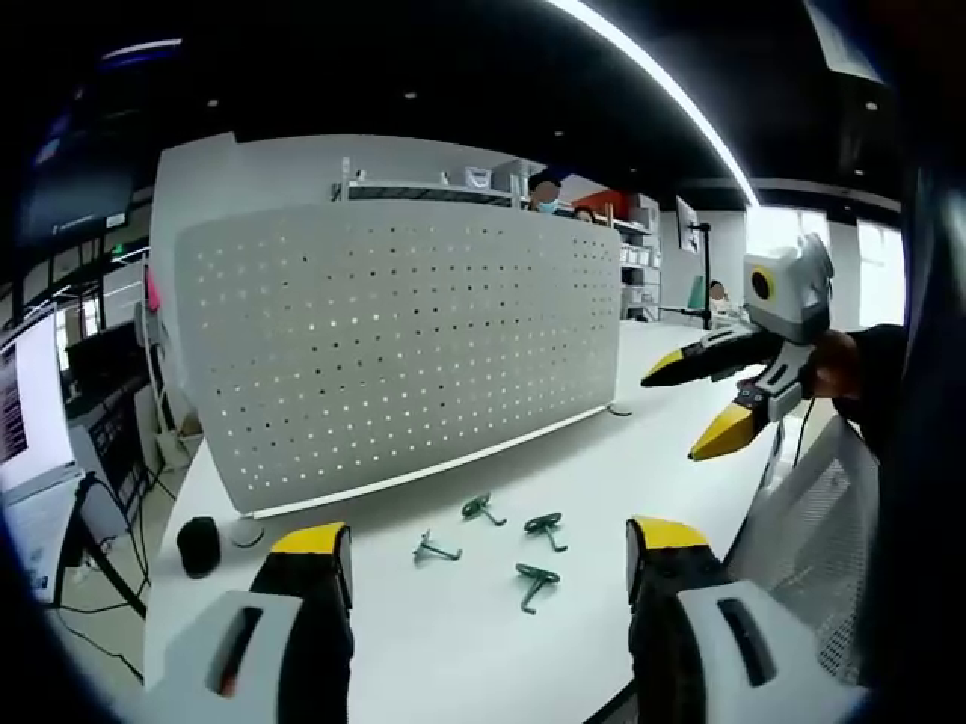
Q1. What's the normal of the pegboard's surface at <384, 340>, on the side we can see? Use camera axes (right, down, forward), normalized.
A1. [0.52, 0.20, -0.83]

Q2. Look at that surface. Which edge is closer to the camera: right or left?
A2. Left.

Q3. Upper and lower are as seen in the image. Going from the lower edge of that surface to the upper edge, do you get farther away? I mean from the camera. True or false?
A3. False.

